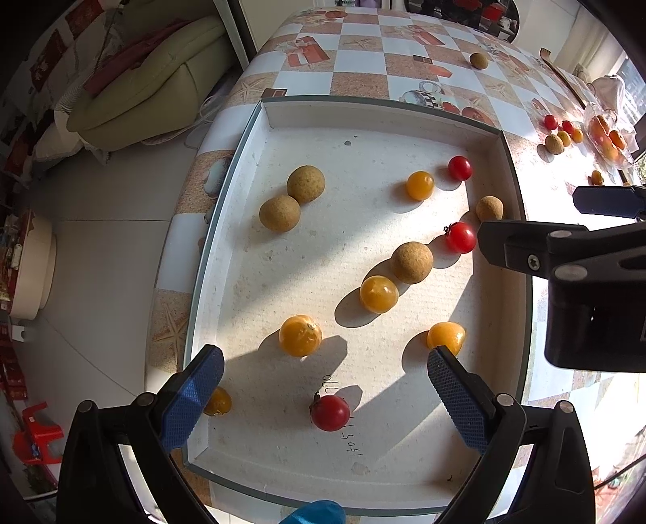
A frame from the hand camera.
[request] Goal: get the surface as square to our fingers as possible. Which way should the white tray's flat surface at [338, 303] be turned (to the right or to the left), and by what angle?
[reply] turn it 7 deg to the right
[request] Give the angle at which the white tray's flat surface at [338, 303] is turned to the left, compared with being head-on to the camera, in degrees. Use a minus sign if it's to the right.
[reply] 2
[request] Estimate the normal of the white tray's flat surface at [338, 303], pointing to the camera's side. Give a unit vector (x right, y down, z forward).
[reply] (-0.10, -0.26, -0.96)
